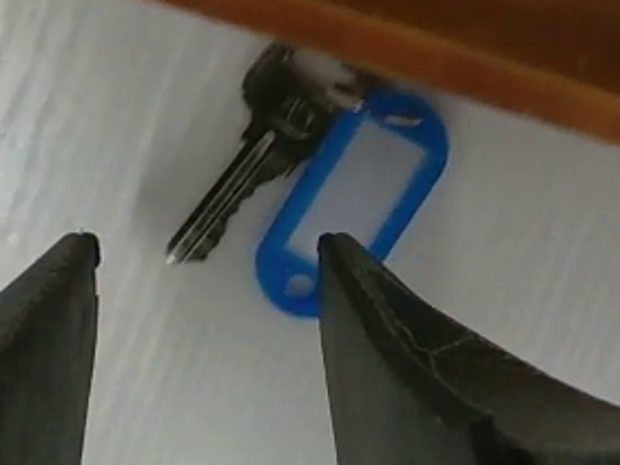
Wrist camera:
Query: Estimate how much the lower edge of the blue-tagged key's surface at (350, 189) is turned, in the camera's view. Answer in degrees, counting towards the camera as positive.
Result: -19
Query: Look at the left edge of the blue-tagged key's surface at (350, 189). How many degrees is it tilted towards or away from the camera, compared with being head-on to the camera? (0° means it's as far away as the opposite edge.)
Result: Towards the camera by 5°.
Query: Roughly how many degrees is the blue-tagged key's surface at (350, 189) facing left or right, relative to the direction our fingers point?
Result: Left by 5°.
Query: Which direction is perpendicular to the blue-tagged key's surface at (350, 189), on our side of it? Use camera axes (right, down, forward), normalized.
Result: [0.04, 0.37, -0.93]
